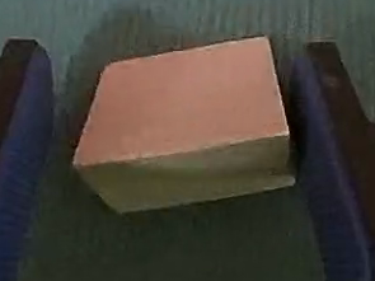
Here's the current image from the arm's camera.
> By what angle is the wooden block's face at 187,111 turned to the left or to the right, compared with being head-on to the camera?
15° left
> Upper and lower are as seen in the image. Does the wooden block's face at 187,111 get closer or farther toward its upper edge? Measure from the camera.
farther
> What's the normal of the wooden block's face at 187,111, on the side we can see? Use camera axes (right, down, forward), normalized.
[-0.20, -0.61, -0.77]
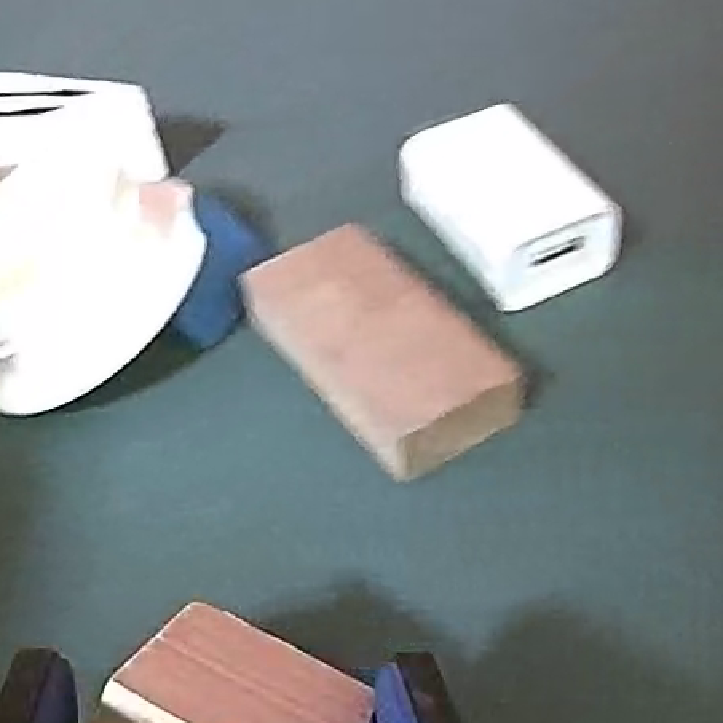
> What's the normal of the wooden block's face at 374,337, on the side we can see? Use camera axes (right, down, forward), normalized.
[-0.13, -0.68, -0.72]
